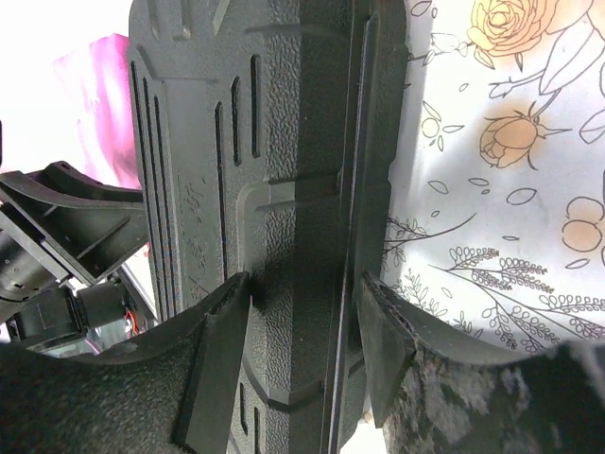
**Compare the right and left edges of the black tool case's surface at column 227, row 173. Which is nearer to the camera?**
Right.

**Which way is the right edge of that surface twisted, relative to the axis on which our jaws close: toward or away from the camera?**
Toward.

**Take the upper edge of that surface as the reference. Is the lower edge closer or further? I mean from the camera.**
Further.

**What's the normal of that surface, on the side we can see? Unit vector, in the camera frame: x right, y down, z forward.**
(-0.77, 0.19, -0.61)

